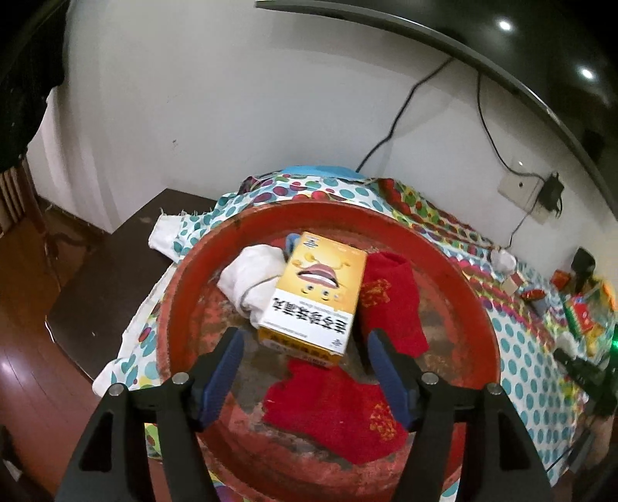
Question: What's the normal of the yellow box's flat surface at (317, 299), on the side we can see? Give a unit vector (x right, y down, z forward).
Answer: x=0.16, y=-0.68, z=-0.72

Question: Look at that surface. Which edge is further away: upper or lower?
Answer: The upper edge.

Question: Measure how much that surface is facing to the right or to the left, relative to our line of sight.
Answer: To the right by 13°.

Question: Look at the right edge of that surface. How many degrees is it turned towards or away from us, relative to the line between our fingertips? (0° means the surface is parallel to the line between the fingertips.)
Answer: Away from us by 7°.

